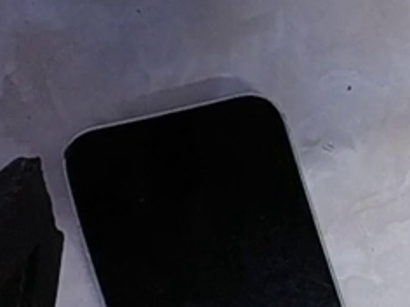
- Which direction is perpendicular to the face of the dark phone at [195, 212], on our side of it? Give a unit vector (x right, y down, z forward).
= x=0.04, y=0.01, z=-1.00
